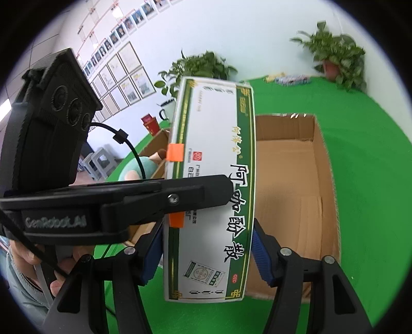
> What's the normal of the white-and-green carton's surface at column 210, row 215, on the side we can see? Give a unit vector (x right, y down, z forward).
[0.11, -0.20, -0.97]
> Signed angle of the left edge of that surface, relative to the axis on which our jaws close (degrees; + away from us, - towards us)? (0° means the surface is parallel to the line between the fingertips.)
-6
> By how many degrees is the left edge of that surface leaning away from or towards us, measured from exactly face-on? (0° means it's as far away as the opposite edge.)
Towards by 8°.
